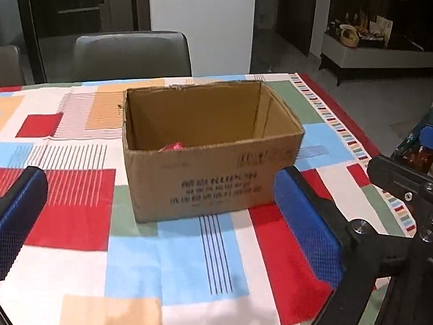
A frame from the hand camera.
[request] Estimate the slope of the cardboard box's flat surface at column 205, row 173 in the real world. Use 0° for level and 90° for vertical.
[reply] 88 degrees
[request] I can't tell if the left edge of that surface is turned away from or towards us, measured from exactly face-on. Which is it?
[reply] Towards
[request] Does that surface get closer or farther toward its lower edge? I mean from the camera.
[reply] Farther
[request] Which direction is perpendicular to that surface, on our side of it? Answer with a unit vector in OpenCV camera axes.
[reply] x=0.24, y=0.71, z=-0.66
